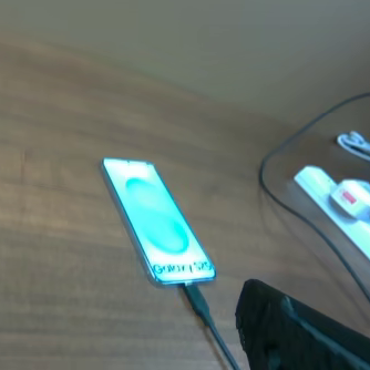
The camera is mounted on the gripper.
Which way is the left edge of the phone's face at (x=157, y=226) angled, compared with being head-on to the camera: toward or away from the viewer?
Toward
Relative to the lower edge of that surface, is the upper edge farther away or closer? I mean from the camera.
Farther away
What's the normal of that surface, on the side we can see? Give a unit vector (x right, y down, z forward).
[0.51, -0.69, -0.51]
